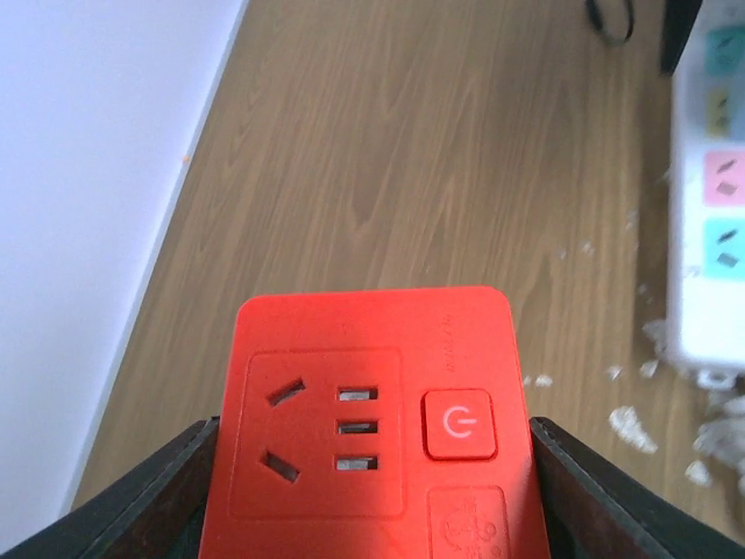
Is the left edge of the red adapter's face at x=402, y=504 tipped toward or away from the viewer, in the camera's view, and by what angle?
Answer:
0°
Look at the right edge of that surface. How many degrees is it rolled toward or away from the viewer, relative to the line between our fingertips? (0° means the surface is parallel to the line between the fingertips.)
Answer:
toward by 3°
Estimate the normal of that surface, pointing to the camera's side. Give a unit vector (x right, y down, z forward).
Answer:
(-0.06, -0.48, -0.87)
